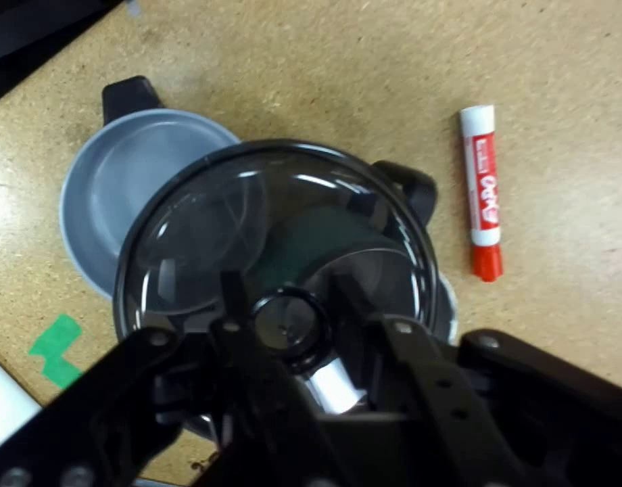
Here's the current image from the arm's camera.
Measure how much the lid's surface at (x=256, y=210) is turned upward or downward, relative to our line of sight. 0°.
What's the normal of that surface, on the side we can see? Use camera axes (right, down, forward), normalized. (0.20, 0.06, -0.98)
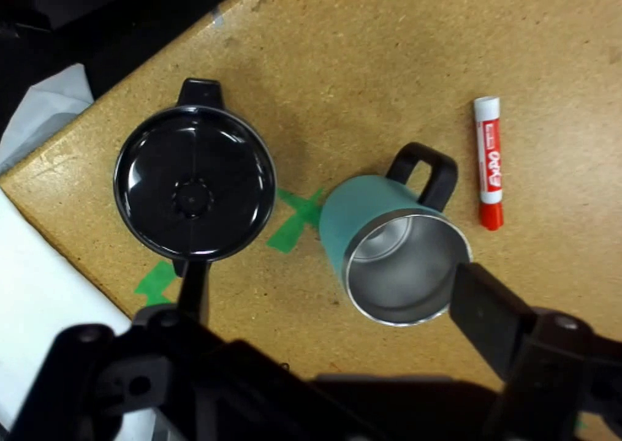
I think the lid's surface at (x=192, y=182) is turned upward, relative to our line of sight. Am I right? No.
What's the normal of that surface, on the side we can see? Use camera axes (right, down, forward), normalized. (0.20, 0.31, -0.93)
